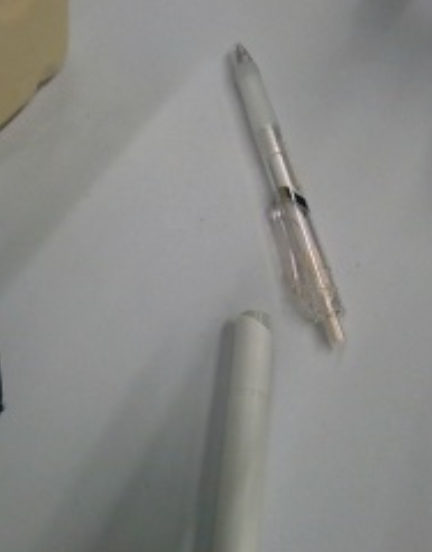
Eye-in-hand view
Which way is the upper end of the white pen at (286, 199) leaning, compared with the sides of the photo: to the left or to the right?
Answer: left
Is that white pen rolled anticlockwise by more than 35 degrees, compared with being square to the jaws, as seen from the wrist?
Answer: no
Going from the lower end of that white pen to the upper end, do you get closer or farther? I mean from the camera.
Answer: farther
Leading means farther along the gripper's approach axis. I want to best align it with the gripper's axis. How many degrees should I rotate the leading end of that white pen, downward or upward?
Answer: turn it 49 degrees down
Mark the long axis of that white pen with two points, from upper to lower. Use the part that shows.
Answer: (239, 44) and (330, 347)
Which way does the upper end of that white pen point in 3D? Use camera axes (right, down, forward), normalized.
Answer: x=-0.20, y=-0.91, z=0.38
